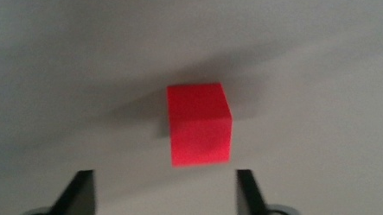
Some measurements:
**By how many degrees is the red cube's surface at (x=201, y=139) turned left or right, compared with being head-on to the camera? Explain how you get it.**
Normal (right, down, forward): [0.10, 0.55, -0.83]
Result: 9° right.

